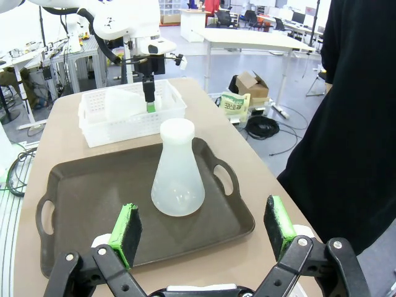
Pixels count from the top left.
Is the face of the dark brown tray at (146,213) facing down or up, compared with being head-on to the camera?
up
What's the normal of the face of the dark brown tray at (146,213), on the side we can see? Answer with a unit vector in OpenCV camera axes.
x=0.04, y=-0.76, z=-0.65
